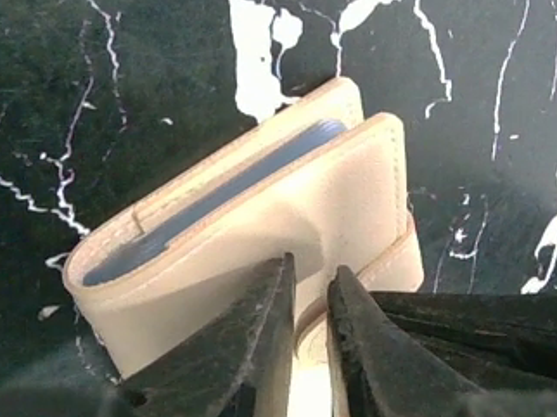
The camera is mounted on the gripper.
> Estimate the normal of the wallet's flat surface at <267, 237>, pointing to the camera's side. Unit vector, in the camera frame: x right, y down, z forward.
(0.58, 0.48, -0.66)
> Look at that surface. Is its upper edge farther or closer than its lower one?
Closer.
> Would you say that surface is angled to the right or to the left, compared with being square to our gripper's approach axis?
Right.
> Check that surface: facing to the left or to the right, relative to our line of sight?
Right.
